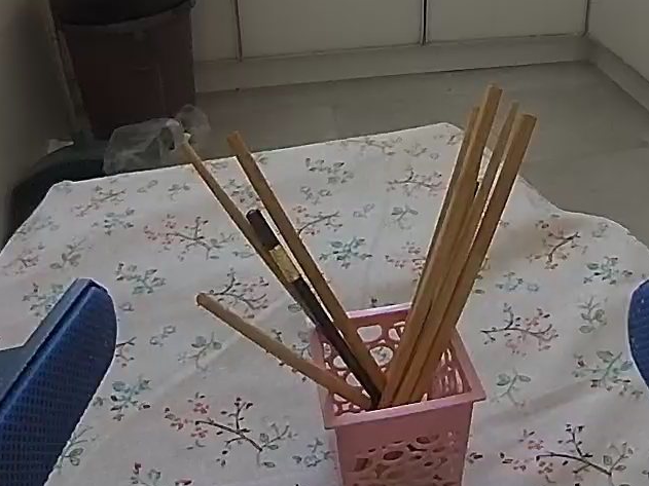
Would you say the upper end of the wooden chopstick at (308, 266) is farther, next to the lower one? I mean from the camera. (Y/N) N
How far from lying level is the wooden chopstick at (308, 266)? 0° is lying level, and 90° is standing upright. 50°
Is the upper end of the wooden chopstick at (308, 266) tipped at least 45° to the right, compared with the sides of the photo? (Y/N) N
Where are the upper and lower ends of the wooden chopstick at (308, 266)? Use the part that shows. (231, 133) and (389, 396)
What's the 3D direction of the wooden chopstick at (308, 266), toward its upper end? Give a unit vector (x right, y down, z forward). x=-0.50, y=-0.86, z=-0.13
